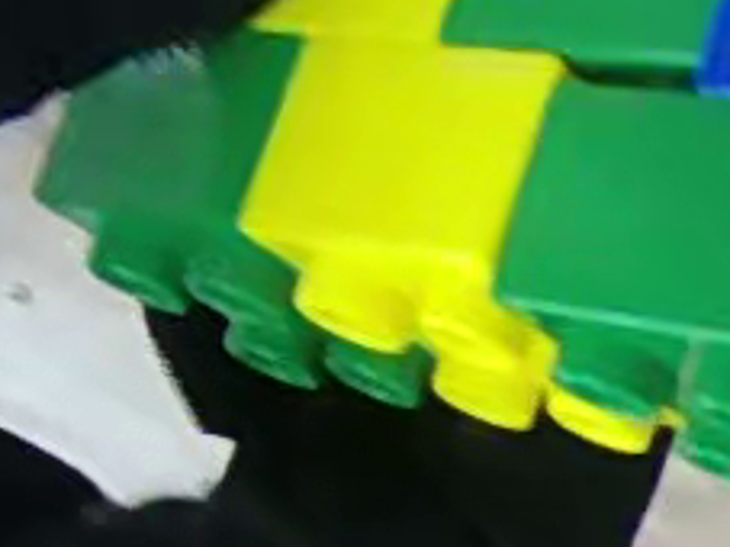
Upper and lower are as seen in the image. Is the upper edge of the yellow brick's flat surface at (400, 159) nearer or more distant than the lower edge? More distant.
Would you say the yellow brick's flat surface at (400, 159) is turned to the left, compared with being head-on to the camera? Yes.
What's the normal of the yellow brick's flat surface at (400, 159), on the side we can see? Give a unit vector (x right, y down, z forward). [-0.66, -0.42, -0.62]
